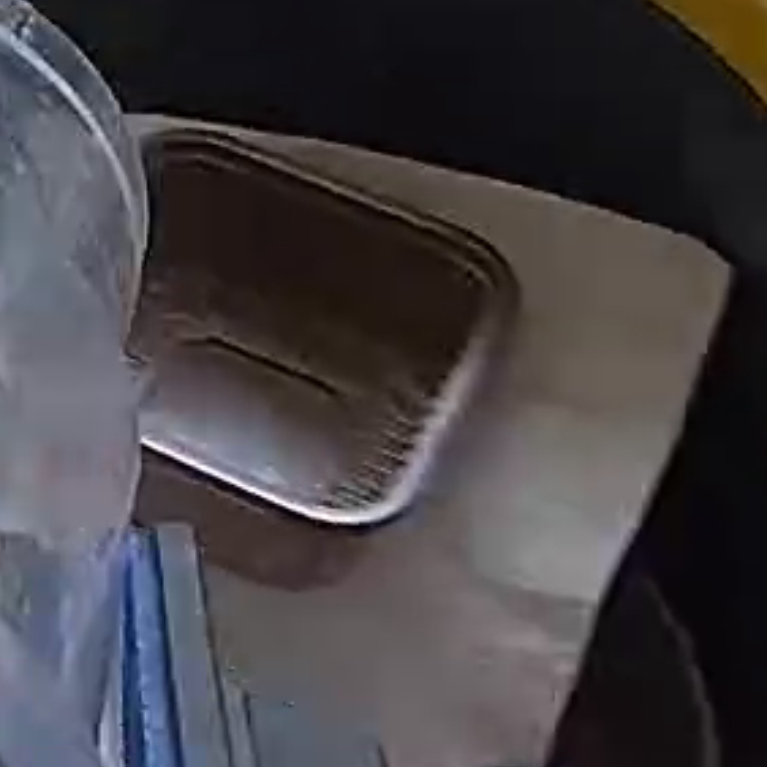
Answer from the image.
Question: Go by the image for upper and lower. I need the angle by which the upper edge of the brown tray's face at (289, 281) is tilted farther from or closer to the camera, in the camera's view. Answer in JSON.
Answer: {"direction": "farther", "degrees": 14}

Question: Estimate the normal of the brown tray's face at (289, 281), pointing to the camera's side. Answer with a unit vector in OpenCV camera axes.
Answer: (0.02, -0.18, -0.98)

